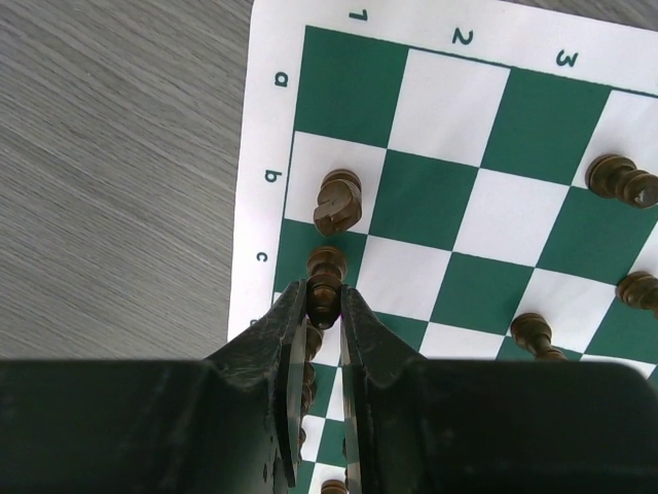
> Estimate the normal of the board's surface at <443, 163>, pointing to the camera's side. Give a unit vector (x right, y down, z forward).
(-0.08, 0.41, -0.91)
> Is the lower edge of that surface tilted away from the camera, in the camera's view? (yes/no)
Yes.
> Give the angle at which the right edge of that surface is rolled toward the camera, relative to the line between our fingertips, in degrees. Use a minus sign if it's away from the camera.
4
